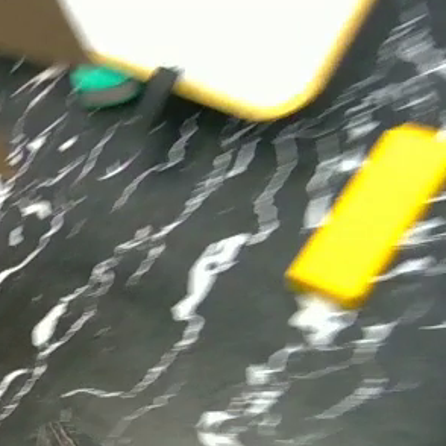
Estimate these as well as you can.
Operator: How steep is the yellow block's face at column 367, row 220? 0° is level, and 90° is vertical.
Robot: 1°
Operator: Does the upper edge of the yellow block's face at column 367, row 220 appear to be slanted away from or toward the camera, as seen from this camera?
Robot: away
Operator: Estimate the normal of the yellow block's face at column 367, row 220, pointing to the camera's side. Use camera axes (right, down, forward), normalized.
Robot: [-0.07, -0.56, -0.82]
